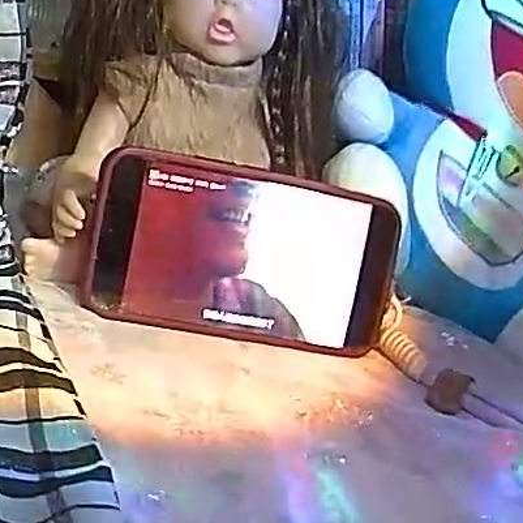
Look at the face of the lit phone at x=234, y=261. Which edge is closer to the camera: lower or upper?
The upper edge.

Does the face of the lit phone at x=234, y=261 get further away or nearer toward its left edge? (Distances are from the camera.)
Nearer.

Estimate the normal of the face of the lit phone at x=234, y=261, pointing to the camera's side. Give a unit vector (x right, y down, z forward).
(0.37, 0.18, -0.91)

